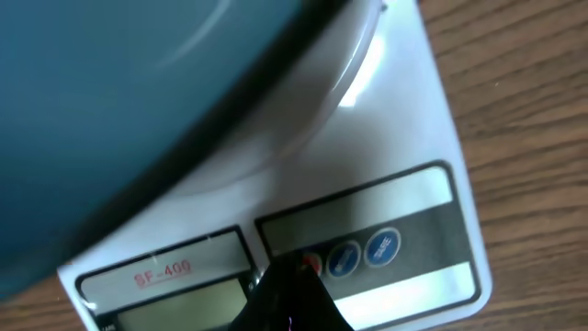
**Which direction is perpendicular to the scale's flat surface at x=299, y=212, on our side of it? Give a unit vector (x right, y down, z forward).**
[-0.04, 0.17, -0.98]

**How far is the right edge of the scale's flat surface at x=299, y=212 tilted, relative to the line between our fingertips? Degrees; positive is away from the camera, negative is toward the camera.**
-2

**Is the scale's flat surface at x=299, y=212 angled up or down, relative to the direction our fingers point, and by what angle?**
Up by 16°

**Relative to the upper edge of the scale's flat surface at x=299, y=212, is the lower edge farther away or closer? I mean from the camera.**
Farther away

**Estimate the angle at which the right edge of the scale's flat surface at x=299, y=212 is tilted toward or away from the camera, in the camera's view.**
Toward by 2°

